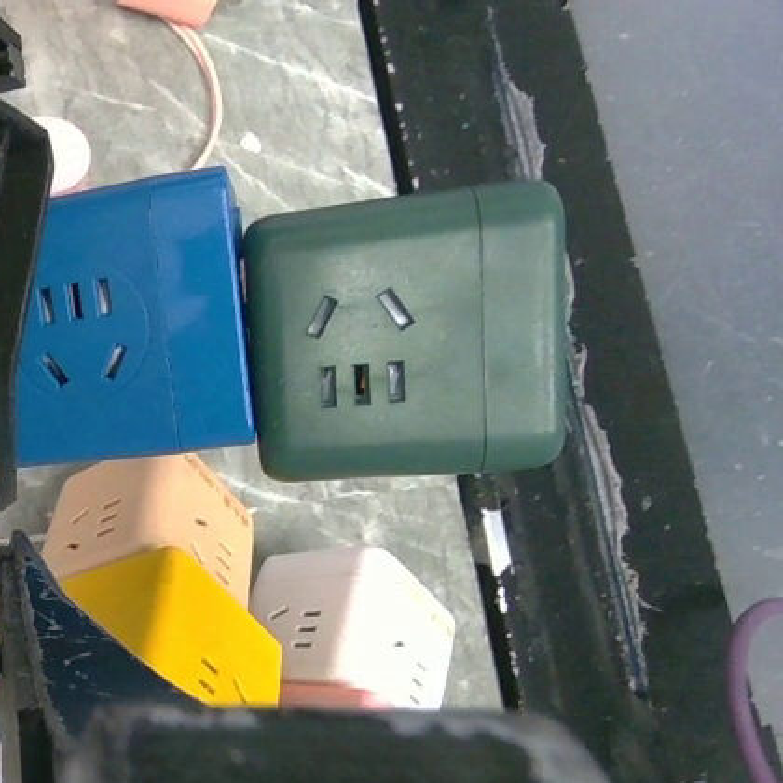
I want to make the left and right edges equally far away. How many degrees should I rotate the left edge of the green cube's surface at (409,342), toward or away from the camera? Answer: Turn it away from the camera by 8°.
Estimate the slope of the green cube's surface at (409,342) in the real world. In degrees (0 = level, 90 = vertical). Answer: 33°.
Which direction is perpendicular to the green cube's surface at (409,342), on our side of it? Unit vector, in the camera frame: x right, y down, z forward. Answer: (0.12, 0.04, -0.99)
